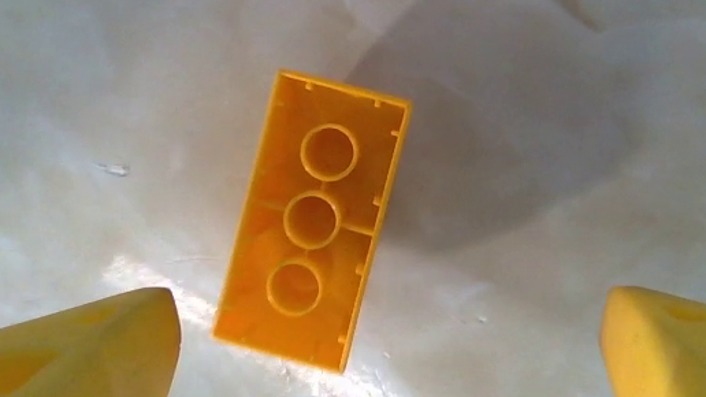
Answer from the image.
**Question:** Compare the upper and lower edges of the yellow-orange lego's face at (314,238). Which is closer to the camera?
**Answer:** upper

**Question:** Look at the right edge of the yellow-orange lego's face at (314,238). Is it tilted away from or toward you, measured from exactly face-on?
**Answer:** toward

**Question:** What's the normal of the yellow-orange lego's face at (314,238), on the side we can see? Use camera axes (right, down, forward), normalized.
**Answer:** [-0.08, 0.12, -0.99]

